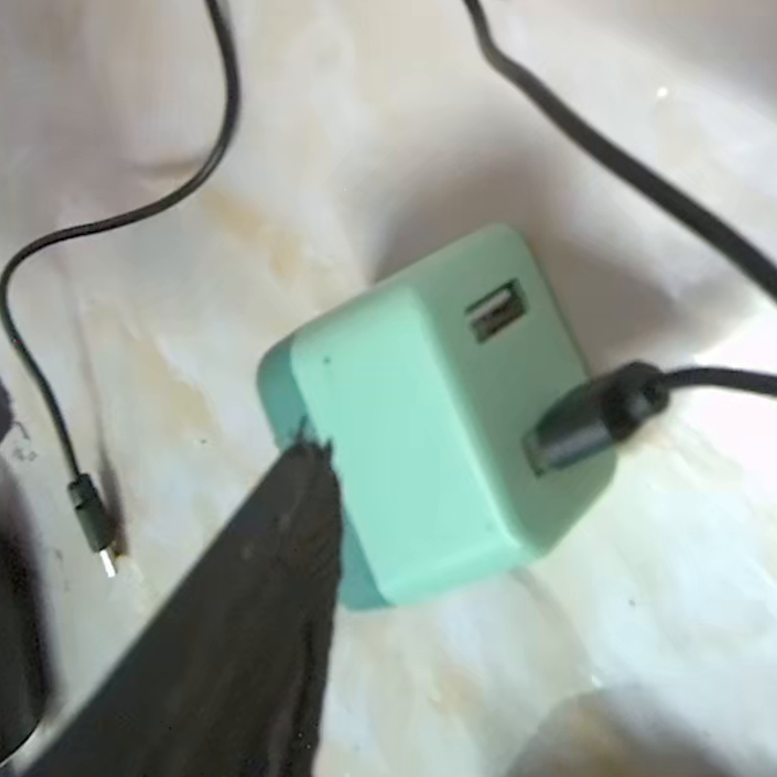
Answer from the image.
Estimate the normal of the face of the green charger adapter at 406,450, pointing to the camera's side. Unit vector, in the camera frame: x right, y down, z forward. (-0.67, 0.37, -0.64)
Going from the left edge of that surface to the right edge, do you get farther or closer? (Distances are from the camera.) closer
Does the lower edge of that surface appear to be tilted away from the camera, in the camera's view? yep
